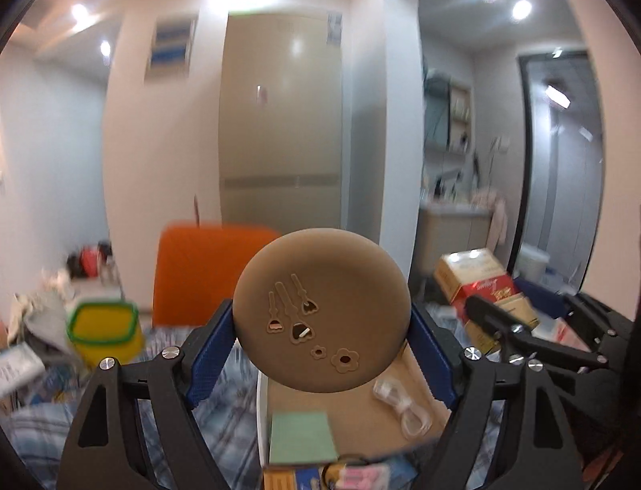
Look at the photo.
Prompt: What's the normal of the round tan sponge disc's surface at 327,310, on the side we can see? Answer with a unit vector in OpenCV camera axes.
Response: x=-0.03, y=0.04, z=-1.00

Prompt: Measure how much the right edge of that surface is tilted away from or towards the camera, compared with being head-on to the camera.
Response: 0°.

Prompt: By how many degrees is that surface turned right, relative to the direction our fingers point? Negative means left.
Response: -3

